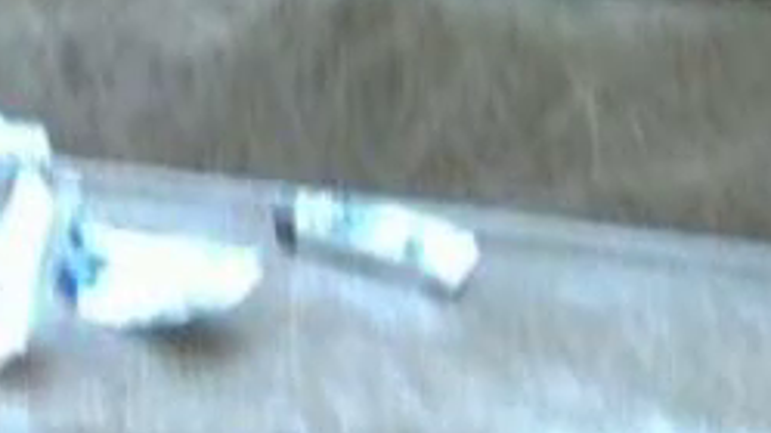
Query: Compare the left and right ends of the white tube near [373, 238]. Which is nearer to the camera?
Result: Right
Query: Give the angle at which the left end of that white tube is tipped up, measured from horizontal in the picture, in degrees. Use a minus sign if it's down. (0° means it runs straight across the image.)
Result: 13
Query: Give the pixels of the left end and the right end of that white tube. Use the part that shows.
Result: [273, 214] and [478, 263]
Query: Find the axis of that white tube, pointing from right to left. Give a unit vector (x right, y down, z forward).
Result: (-0.93, -0.16, 0.32)
